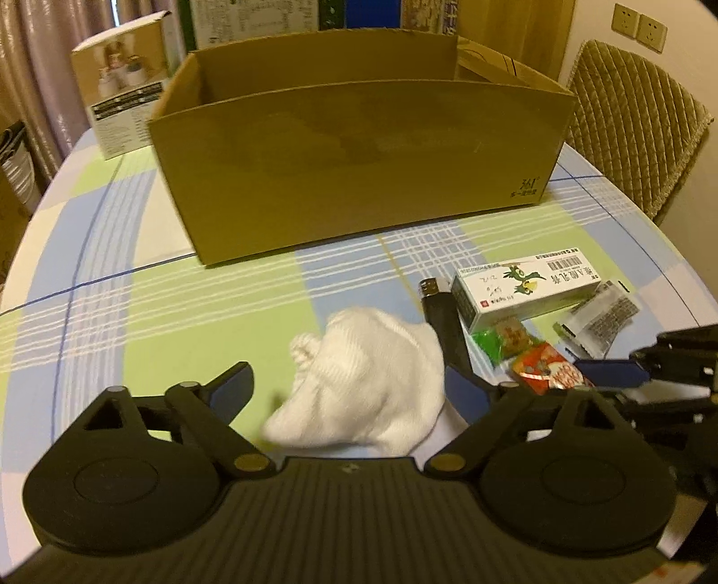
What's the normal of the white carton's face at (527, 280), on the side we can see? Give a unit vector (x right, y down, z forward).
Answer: [0.02, -0.61, -0.79]
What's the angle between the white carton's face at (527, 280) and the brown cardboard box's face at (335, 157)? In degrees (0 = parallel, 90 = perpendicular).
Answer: 88 degrees
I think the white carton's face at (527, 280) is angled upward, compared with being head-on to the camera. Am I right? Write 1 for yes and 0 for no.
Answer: 1
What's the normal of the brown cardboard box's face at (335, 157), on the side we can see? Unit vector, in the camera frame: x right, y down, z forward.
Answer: [0.30, 0.79, -0.54]
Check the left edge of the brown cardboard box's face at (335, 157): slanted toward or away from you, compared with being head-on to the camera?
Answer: toward
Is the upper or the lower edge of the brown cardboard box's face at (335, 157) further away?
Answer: lower
